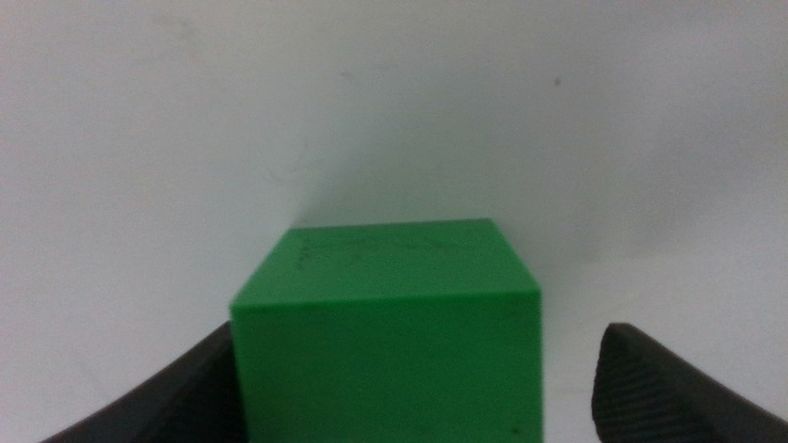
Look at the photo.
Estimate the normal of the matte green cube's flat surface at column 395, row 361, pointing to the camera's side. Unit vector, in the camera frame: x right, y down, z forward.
x=0.03, y=0.20, z=-0.98
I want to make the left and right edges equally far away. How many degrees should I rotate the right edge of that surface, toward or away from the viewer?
Turn it 2 degrees toward the viewer.
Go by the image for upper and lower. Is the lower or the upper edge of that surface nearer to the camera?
Upper.
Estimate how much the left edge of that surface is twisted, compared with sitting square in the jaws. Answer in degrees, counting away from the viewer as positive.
-2
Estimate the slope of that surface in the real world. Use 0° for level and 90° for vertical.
3 degrees.
